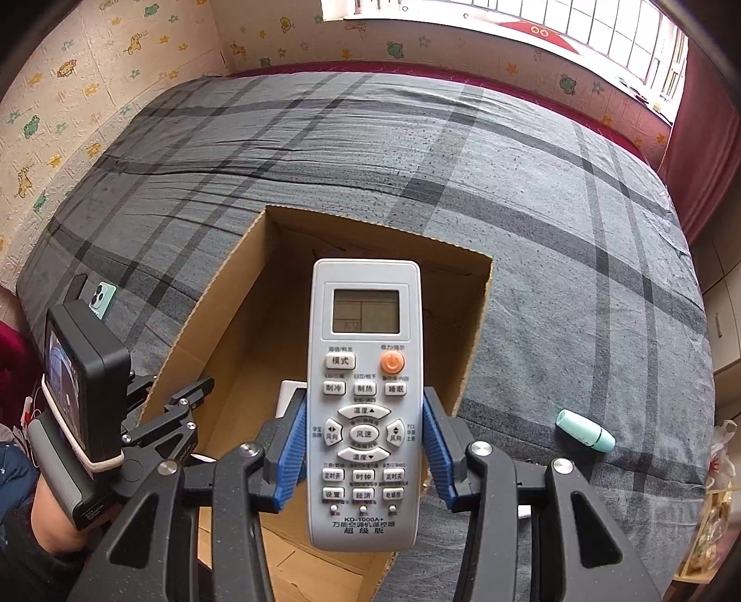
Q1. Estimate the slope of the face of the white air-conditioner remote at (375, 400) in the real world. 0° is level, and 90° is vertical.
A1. 12°

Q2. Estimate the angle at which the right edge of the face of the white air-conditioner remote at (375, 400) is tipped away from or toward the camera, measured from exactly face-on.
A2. 3° away

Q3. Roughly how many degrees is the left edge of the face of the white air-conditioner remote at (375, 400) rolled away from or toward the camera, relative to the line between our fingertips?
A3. 1° toward

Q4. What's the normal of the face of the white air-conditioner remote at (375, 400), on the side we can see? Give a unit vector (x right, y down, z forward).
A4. [0.04, -0.30, -0.95]

